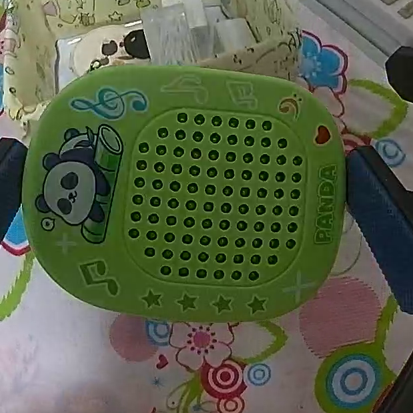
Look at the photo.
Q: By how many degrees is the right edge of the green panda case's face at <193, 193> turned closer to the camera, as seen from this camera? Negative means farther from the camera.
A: -3
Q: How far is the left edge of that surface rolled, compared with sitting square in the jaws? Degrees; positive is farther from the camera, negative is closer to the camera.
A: -1
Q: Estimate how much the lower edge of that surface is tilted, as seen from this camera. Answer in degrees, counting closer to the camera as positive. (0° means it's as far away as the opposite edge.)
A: -2
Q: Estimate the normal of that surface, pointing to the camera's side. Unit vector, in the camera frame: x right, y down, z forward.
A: (0.09, 0.07, -0.99)
